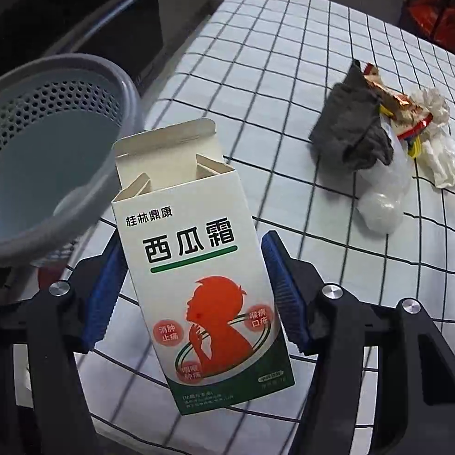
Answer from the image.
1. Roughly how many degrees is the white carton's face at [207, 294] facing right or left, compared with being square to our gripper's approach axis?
2° right
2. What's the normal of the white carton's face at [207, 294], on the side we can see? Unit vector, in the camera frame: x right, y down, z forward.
x=0.15, y=-0.03, z=-0.99
